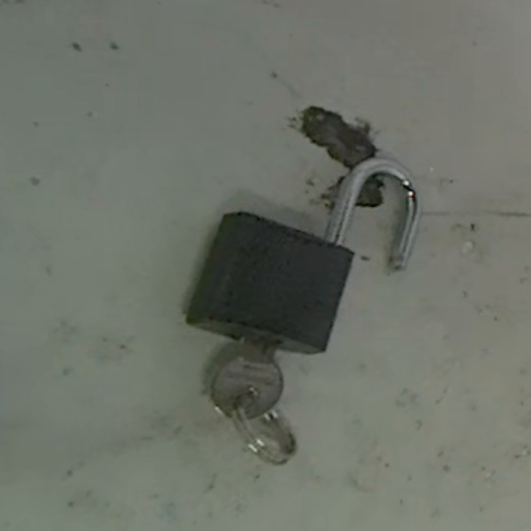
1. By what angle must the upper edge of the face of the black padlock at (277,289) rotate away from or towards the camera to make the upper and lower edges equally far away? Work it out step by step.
Normal (right, down, forward): x=0.55, y=-0.11, z=-0.83
Result: Turn it 7 degrees towards the camera
